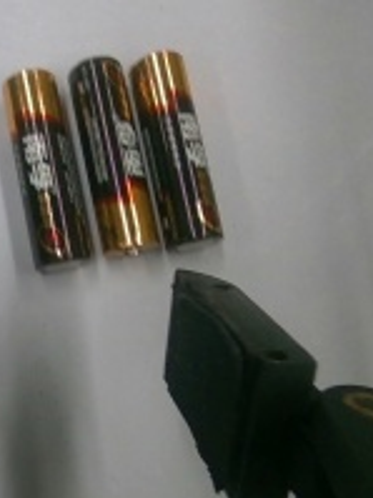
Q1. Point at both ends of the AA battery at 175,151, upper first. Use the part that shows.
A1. 156,52 and 193,244

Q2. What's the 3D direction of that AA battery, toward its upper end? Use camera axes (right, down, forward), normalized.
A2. (-0.19, -0.97, 0.18)

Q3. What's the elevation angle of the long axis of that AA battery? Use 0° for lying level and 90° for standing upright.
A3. 1 degree.

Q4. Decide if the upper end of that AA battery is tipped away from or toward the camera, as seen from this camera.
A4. Away from the camera.

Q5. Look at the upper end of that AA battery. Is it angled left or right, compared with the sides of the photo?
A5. Left.

